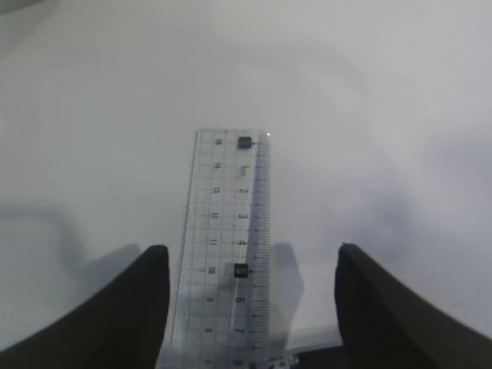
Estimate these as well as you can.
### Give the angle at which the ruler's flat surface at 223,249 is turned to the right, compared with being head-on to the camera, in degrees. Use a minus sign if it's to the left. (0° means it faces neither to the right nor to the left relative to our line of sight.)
0

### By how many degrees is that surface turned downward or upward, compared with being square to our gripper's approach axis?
35 degrees upward

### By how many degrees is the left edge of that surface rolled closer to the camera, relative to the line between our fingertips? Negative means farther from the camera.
4

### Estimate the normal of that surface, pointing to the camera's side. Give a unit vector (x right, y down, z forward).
(0.06, -0.20, -0.98)

